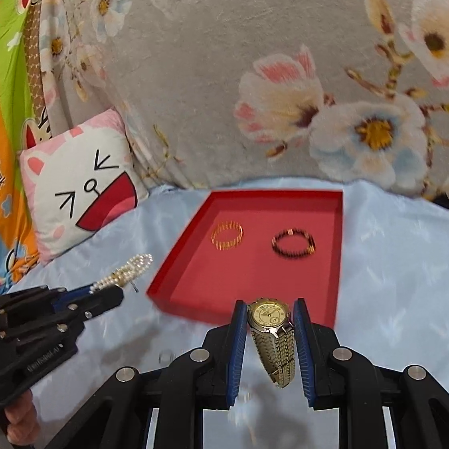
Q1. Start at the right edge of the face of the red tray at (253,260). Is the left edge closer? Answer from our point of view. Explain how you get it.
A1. Normal (right, down, forward): [-0.28, -0.75, -0.61]
Result: no

